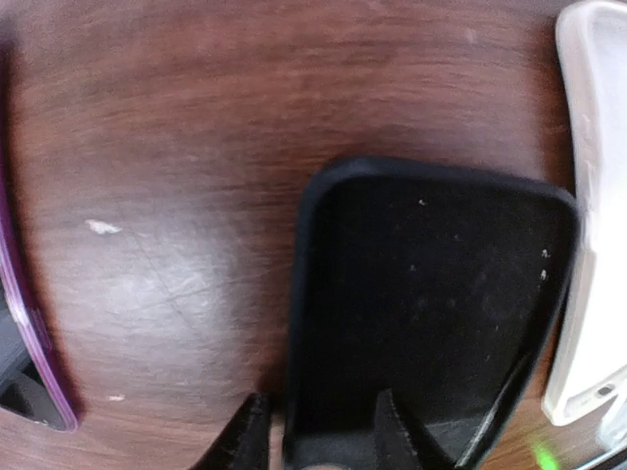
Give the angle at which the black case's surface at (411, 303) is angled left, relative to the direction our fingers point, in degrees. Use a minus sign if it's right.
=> -3
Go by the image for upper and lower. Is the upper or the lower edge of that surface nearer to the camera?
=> Upper.
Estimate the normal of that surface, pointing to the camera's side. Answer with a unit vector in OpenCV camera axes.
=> (0.03, 0.30, -0.95)
